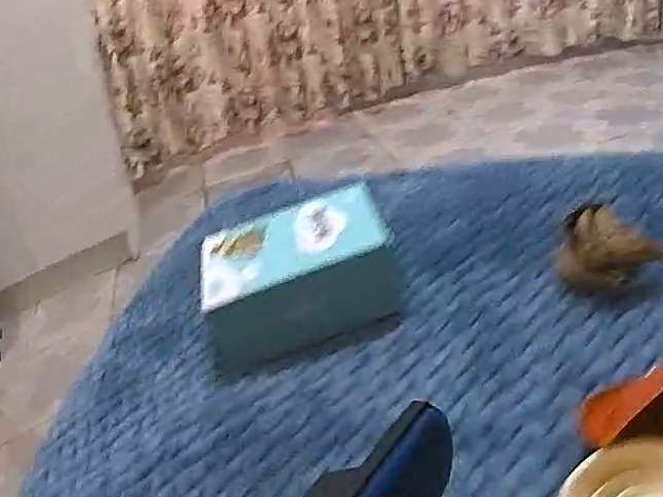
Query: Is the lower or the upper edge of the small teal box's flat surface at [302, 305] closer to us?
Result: The upper edge.
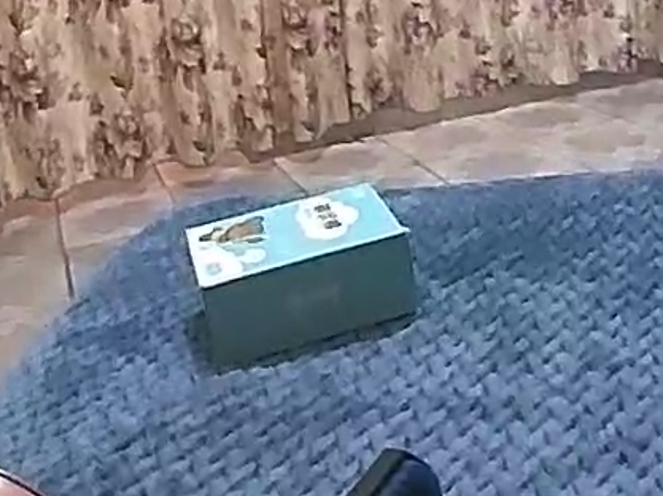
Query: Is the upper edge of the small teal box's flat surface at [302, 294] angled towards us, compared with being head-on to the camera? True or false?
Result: True.
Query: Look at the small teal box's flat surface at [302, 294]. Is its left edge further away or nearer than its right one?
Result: Nearer.
